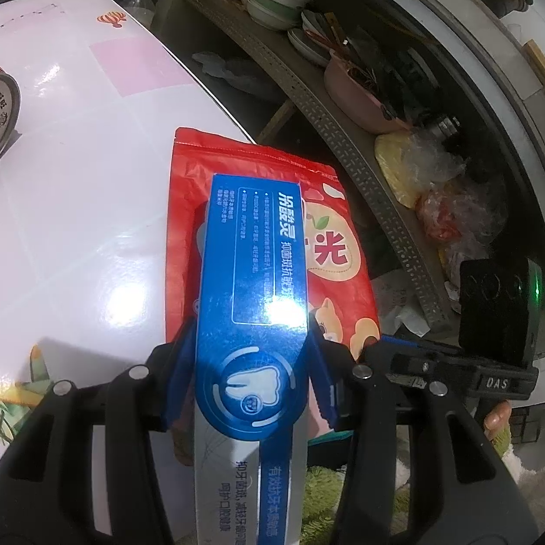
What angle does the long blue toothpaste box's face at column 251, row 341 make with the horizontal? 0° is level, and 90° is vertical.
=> 19 degrees
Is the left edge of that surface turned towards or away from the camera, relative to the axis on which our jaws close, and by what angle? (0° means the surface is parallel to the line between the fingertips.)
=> 8 degrees towards the camera
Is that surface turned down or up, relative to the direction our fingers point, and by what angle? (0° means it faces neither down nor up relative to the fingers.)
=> 38 degrees up
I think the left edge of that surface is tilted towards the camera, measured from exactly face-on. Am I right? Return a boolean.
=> true
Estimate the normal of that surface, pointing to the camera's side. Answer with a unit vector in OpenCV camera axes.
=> (0.23, -0.33, -0.92)
